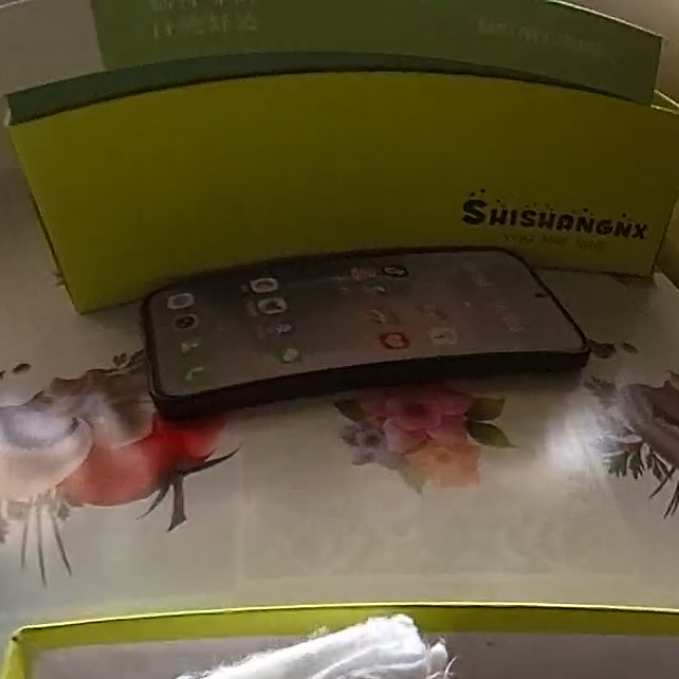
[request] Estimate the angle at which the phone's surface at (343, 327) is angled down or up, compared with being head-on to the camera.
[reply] 52 degrees up
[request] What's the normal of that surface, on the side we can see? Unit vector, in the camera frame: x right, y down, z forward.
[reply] (-0.01, -0.78, -0.63)
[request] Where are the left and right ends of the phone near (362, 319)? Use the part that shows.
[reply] (143, 360) and (584, 309)
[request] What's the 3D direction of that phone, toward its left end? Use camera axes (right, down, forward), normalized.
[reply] (-0.97, 0.16, -0.18)
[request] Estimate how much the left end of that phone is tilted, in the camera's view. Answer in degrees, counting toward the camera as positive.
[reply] 14
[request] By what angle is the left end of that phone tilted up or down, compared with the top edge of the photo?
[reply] 7 degrees down
